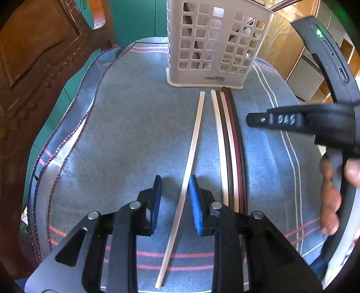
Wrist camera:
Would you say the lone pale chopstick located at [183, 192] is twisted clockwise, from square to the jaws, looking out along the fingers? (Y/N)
Y
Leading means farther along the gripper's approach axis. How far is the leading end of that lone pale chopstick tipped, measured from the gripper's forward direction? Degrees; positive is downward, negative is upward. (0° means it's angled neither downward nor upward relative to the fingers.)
-45
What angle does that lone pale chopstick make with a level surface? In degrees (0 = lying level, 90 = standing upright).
0°.
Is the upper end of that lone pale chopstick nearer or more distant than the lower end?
More distant.
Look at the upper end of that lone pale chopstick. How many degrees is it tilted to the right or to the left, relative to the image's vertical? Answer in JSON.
{"direction": "right", "degrees": 13}
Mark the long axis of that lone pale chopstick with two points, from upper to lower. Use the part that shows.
[202, 91] and [157, 288]
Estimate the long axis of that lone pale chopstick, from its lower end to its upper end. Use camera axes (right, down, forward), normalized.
(0.21, -0.84, 0.49)
